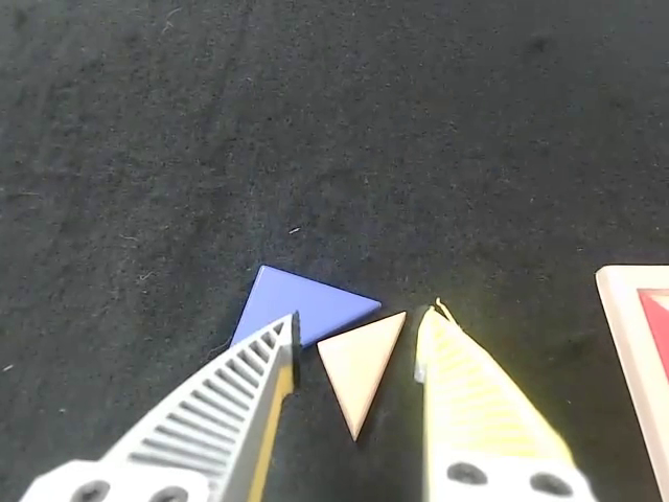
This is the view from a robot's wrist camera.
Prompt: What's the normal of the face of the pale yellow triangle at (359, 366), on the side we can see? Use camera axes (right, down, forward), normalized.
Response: x=0.07, y=-0.46, z=-0.88

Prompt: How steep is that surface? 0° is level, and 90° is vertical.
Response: 0°

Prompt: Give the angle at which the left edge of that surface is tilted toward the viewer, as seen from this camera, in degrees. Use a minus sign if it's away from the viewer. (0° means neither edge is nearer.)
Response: 7

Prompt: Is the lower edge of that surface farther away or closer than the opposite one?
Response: closer

